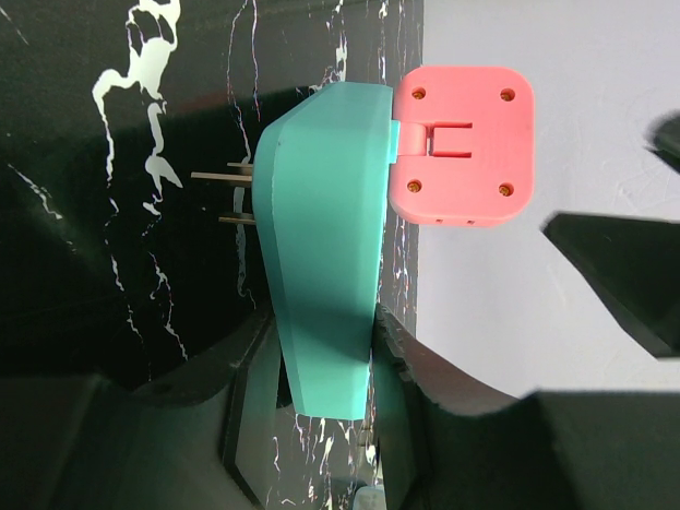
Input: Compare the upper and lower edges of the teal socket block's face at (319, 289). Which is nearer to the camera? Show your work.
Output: Normal (right, down, forward): [-0.12, 0.68, -0.72]
Result: upper
